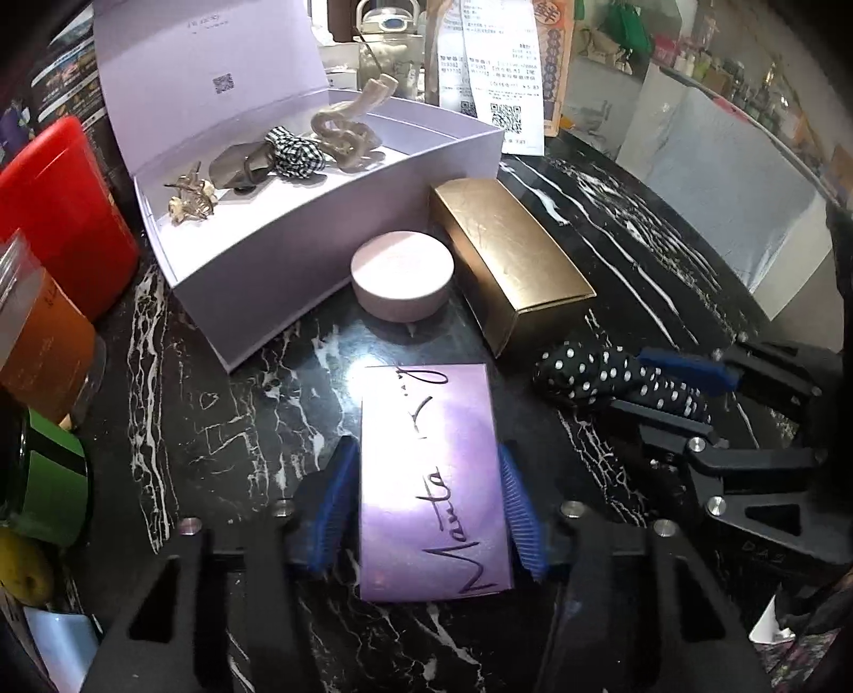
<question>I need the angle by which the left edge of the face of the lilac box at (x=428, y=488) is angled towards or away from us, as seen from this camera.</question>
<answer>3 deg towards</answer>
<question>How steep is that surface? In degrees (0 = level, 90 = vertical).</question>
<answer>1 deg</answer>
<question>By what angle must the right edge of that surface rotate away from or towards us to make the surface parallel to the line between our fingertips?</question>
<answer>turn it 2 deg towards us</answer>
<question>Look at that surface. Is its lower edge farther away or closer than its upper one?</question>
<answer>closer</answer>
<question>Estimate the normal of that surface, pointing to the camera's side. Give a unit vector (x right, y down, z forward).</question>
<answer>[0.05, -0.56, -0.83]</answer>
